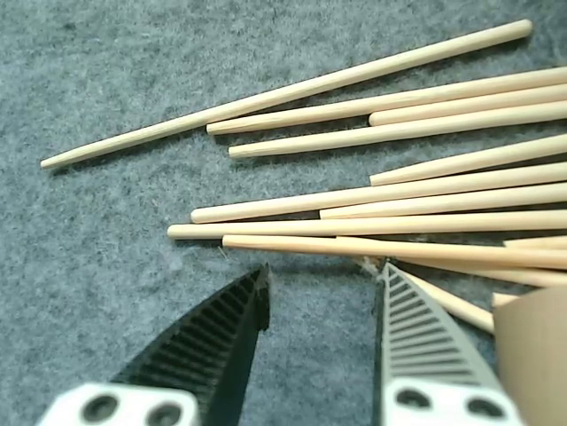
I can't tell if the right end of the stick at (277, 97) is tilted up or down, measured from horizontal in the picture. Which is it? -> up
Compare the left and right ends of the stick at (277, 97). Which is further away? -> left
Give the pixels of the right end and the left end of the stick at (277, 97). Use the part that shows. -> (532, 25) and (40, 164)
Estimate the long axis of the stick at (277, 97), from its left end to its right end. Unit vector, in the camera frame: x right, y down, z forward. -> [0.96, -0.21, -0.19]
